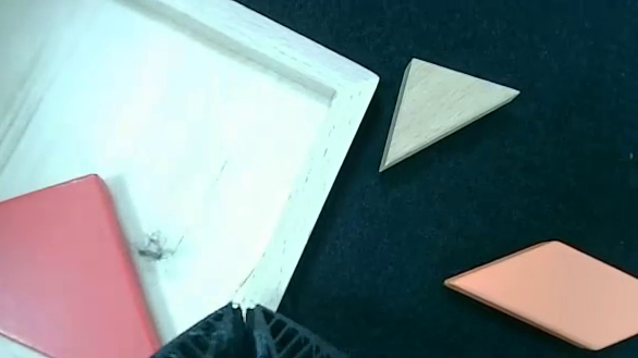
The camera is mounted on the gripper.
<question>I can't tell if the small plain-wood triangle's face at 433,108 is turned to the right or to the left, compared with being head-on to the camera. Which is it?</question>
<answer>right</answer>
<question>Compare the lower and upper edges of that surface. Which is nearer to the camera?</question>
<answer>lower</answer>
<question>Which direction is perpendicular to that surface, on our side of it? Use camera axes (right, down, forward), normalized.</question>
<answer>x=0.08, y=-0.19, z=-0.98</answer>
